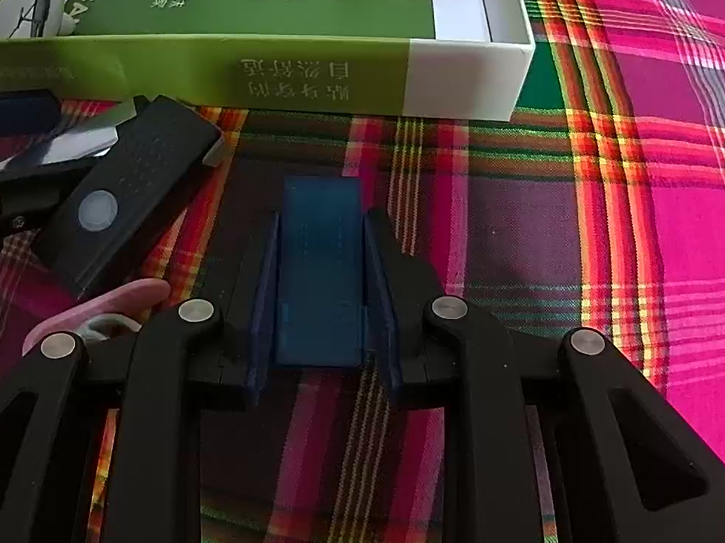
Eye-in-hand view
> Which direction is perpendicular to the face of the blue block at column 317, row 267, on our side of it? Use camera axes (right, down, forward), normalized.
(0.03, -0.28, -0.96)
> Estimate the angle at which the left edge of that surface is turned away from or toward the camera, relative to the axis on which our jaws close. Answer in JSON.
{"direction": "away", "degrees": 4}
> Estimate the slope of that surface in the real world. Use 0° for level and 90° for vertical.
2°
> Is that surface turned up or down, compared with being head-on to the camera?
up
